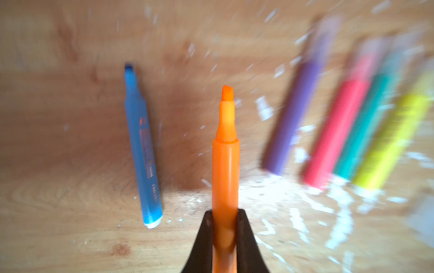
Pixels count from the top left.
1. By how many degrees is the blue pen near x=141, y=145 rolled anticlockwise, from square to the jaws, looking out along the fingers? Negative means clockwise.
8
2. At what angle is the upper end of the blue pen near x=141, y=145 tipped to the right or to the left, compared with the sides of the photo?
9° left
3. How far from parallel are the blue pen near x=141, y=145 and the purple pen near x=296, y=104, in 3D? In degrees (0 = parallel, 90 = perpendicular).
30°
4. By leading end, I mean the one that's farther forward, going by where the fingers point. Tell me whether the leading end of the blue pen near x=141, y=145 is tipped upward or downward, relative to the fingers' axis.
up
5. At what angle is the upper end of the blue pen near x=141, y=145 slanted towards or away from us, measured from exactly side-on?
5° towards
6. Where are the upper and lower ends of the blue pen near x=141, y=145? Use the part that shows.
x=129, y=63 and x=154, y=227
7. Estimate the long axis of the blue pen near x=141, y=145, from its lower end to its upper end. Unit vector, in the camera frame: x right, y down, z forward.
[-0.13, -0.99, -0.09]
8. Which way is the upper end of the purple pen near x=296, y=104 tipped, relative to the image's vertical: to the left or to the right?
right
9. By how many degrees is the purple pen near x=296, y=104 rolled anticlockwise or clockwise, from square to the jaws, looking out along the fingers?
24° clockwise
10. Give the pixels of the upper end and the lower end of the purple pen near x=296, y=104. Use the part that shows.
x=332, y=15 and x=269, y=171
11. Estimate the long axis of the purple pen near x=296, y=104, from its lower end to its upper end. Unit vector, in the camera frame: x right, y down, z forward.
[0.37, -0.92, -0.09]
